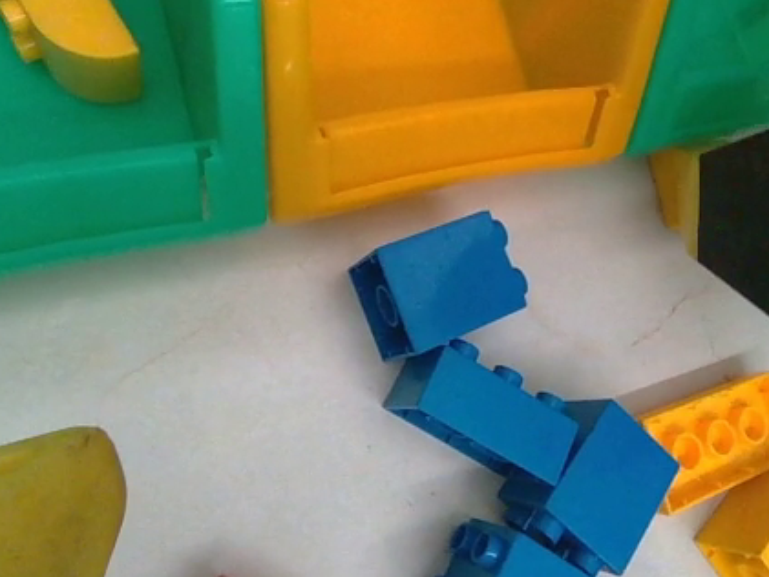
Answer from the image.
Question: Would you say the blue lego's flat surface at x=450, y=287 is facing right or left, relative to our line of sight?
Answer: right

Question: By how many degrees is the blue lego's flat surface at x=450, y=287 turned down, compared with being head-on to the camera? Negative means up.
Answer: -9

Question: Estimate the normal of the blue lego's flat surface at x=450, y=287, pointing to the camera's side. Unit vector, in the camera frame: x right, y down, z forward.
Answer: (0.30, -0.15, -0.94)

